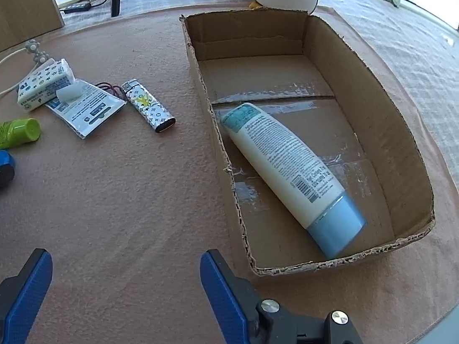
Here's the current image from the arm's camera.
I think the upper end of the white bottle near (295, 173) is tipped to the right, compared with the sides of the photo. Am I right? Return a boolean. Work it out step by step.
Ends: upper (234, 106); lower (347, 246)
Result: False
